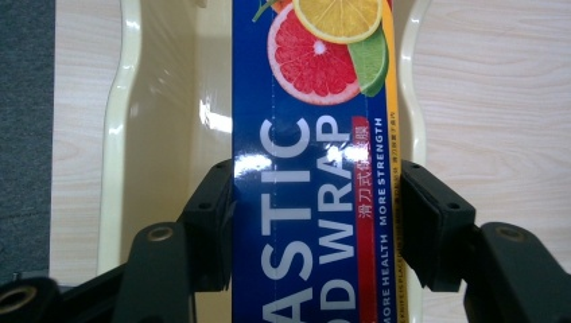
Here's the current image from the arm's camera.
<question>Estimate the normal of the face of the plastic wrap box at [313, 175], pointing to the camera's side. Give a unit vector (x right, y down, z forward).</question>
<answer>x=0.04, y=-0.12, z=-0.99</answer>
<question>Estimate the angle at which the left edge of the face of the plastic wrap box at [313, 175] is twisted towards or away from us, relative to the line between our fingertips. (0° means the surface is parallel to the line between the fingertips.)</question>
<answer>towards by 2 degrees</answer>
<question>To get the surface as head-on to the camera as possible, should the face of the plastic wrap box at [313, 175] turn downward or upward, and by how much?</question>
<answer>turn it down by 4 degrees</answer>
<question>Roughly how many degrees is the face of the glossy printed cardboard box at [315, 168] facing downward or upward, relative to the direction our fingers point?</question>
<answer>up by 25 degrees</answer>
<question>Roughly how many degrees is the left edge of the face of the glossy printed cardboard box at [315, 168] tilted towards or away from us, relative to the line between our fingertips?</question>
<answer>towards by 2 degrees</answer>
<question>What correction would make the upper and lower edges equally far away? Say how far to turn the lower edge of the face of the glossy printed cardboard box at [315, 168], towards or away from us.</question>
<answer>turn it away from us by 6 degrees</answer>
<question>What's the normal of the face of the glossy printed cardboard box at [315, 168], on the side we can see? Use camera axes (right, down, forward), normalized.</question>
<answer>x=0.04, y=-0.12, z=-0.99</answer>
